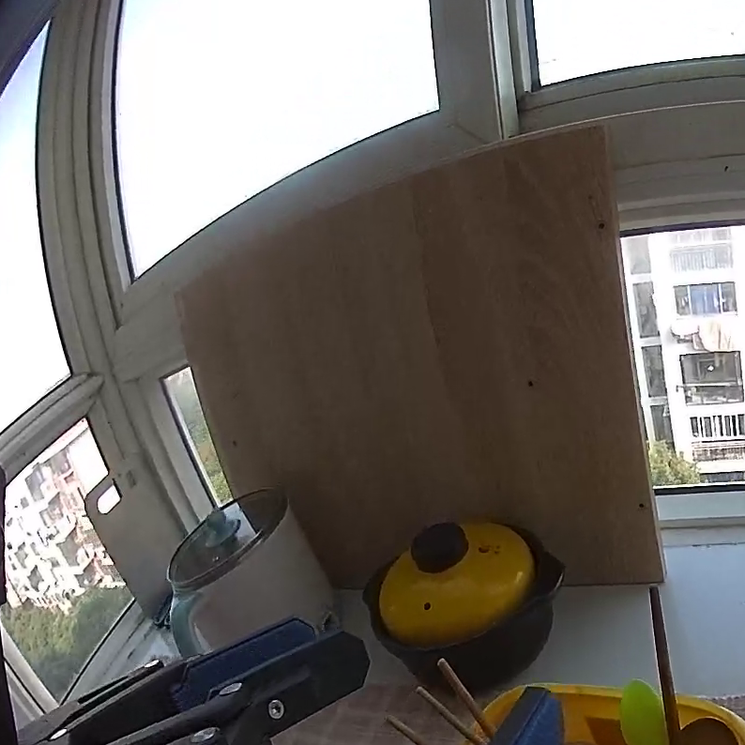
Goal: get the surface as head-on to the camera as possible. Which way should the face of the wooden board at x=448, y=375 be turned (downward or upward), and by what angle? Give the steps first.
Normal (right, down, forward): [-0.56, 0.28, -0.78]
Result: Turn it 19° up
